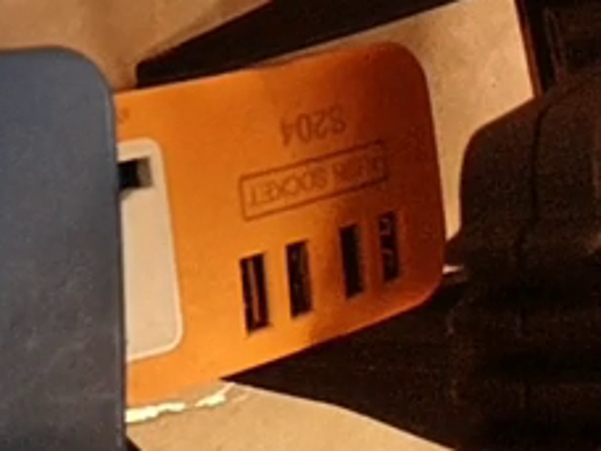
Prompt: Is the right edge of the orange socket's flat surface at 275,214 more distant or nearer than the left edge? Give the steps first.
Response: Normal (right, down, forward): (0.55, 0.06, -0.84)
Result: more distant

